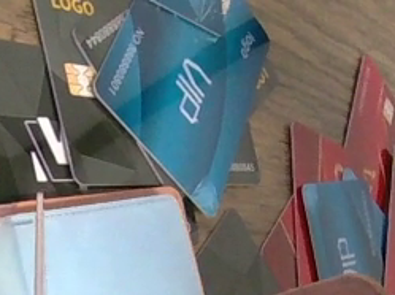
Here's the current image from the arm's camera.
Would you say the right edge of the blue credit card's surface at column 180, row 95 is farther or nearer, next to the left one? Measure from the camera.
farther

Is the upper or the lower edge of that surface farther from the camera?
upper

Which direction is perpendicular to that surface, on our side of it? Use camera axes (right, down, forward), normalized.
(0.76, -0.34, -0.55)

